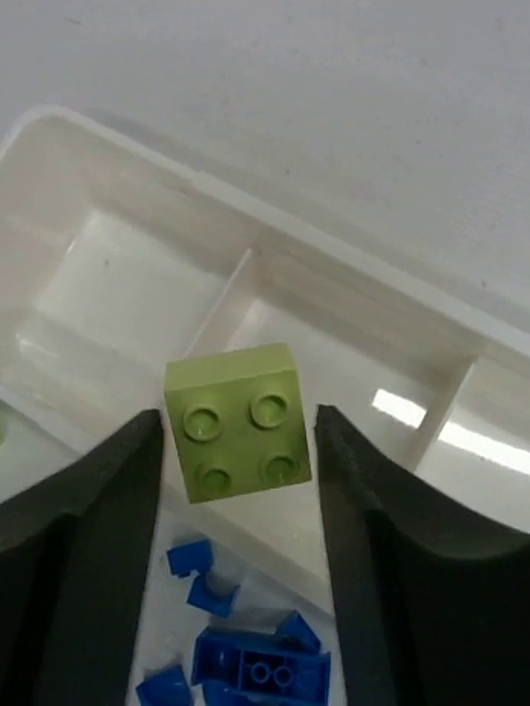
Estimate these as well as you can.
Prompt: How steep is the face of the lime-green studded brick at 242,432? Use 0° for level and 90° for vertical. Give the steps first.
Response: Normal (right, down, forward): (0.09, 0.31, -0.95)
Up: (-0.12, -0.20, -0.97)
Result: 32 degrees

